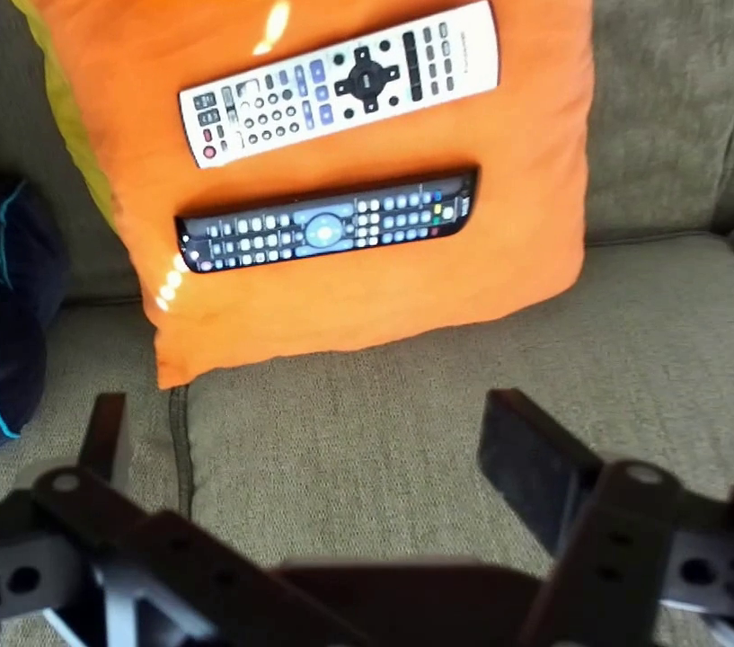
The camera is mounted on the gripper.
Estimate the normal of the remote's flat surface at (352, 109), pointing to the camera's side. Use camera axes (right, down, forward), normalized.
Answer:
(0.16, 0.42, -0.89)
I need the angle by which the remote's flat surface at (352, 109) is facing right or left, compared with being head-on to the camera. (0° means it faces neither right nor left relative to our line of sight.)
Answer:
Right by 9°.
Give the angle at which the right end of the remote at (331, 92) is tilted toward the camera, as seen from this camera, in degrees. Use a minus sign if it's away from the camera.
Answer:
-5
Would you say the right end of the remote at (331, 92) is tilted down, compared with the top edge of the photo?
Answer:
No.
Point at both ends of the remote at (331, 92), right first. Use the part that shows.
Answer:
(497, 41) and (186, 137)
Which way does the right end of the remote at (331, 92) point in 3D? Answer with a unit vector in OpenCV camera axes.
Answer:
(0.97, -0.24, 0.06)
